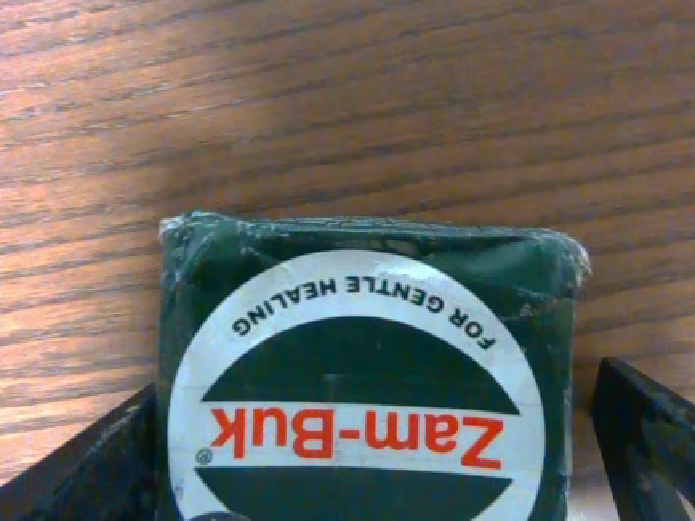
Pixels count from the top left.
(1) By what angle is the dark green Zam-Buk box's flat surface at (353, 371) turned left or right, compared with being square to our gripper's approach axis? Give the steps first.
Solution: Normal (right, down, forward): x=-0.09, y=-0.03, z=-1.00
Fingers: x=0.06, y=-0.47, z=0.88
Result: left by 2 degrees
